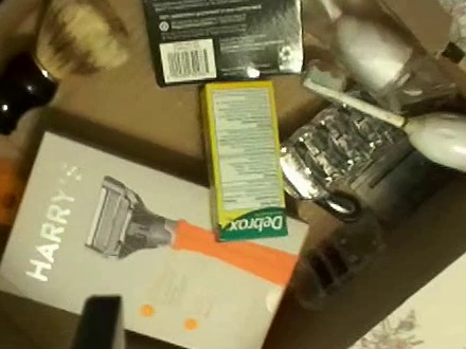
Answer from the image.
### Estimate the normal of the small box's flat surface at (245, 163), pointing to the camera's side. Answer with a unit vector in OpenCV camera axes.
(0.16, -0.13, -0.98)

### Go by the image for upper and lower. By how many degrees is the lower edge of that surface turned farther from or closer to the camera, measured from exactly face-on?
8 degrees closer

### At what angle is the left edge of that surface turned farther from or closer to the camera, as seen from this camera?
10 degrees closer

